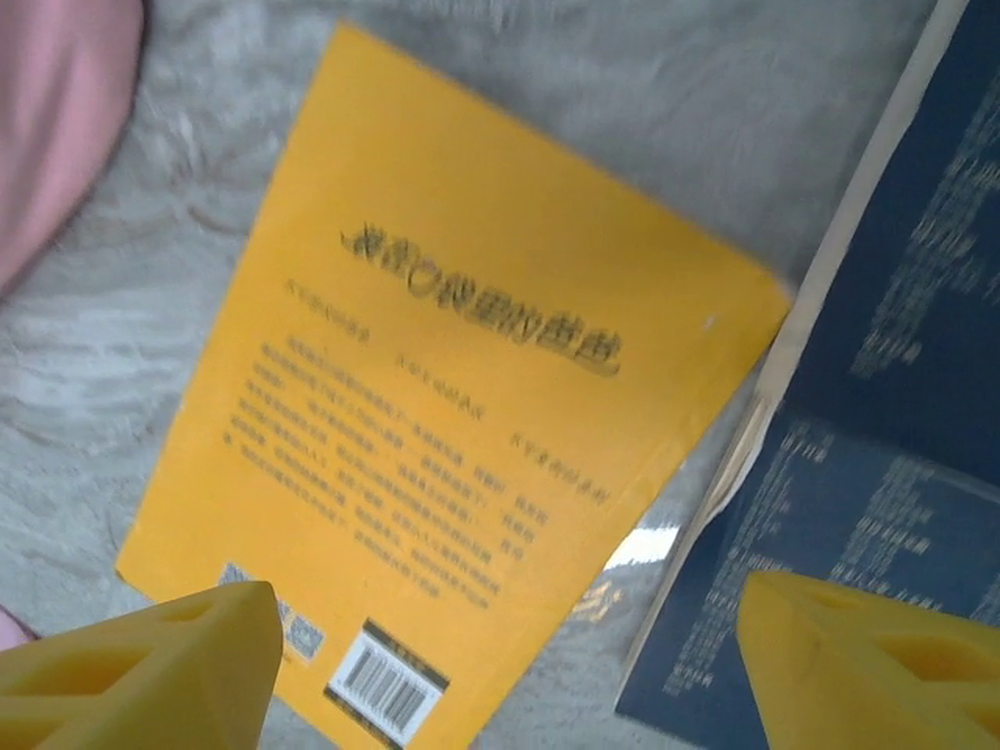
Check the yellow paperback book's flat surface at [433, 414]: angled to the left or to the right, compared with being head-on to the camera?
left
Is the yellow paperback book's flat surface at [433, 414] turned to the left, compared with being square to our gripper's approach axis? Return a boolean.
true
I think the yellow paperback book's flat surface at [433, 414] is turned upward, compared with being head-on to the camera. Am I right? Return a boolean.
false
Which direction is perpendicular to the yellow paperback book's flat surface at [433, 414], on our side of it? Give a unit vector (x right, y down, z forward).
[-0.28, 0.19, -0.94]
